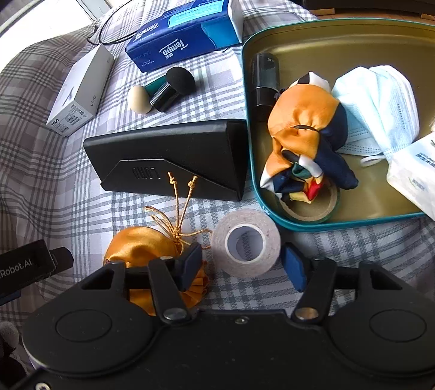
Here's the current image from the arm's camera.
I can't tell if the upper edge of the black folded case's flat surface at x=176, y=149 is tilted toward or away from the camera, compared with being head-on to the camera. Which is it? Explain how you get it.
Normal (right, down, forward): (-0.35, 0.61, -0.72)
Result: toward
